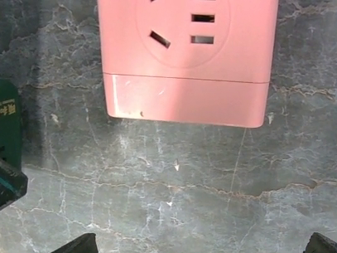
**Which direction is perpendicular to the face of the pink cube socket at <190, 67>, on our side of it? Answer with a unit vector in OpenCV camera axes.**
(-0.24, 0.25, -0.94)

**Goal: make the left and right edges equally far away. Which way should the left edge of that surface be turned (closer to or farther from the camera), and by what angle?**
turn it closer to the camera by 11°

